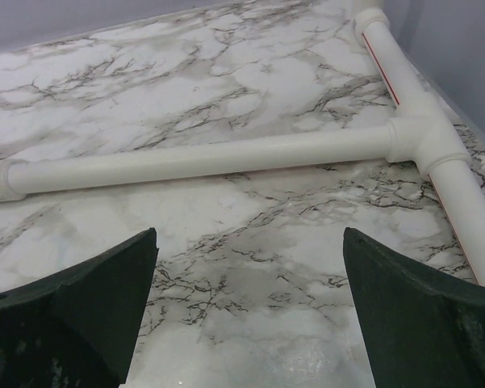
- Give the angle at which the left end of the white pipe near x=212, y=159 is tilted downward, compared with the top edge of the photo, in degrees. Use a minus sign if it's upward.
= 6
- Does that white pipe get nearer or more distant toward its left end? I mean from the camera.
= More distant.
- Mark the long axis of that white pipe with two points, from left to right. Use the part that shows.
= x=6, y=181 and x=390, y=141
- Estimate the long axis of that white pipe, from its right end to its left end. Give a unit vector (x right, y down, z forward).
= (-0.99, 0.10, 0.09)
